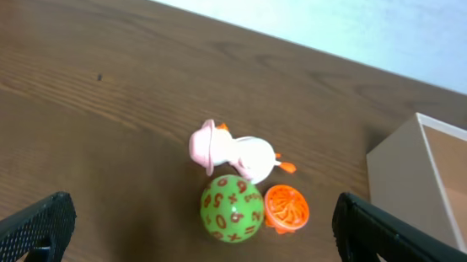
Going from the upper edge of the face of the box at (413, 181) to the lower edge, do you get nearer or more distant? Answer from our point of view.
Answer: Nearer
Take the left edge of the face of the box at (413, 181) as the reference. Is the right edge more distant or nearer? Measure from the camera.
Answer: Nearer
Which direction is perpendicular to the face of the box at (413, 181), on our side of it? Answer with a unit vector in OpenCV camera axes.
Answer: (-0.92, -0.39, -0.04)
